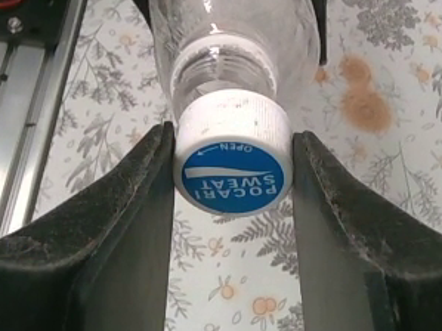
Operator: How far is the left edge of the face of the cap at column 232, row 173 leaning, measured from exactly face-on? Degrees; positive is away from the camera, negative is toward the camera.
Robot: 0
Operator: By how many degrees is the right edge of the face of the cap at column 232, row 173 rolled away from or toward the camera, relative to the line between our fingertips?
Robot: away by 1 degree
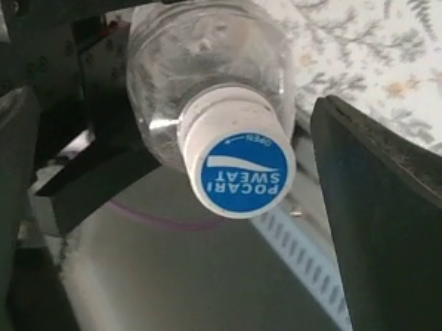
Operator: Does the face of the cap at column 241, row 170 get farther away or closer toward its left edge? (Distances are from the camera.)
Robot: closer
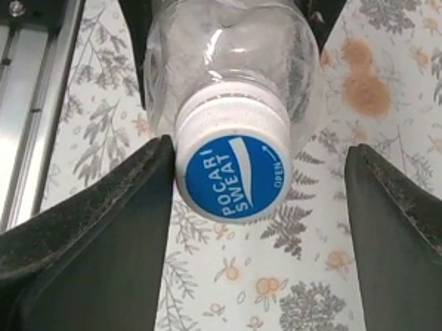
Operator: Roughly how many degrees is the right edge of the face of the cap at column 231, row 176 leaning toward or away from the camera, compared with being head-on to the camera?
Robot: away by 2 degrees
